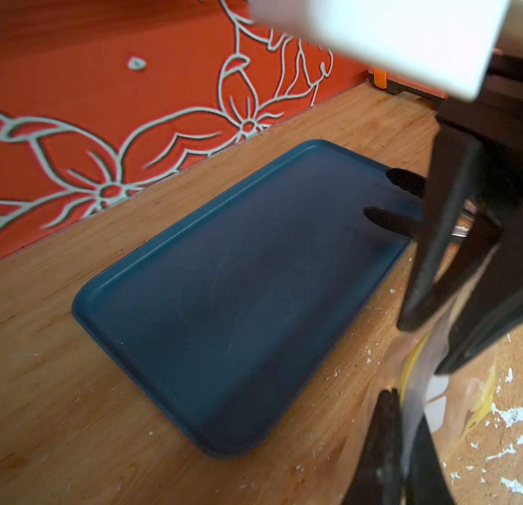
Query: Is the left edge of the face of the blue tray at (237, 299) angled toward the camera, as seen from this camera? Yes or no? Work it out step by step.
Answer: Normal (right, down, forward): [-0.30, -0.64, -0.71]
Result: no
